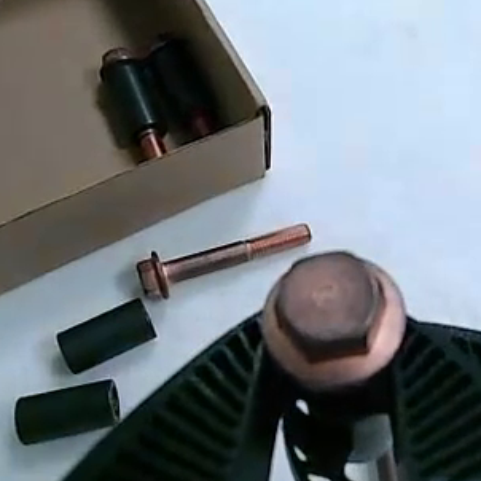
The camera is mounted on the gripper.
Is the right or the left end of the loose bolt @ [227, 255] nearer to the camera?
the left end
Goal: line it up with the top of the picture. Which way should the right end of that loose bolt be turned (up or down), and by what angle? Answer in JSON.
{"turn": "down", "degrees": 16}
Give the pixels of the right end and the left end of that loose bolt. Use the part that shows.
[311, 231] and [139, 281]
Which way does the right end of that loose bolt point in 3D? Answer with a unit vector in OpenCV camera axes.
[0.95, -0.28, 0.16]
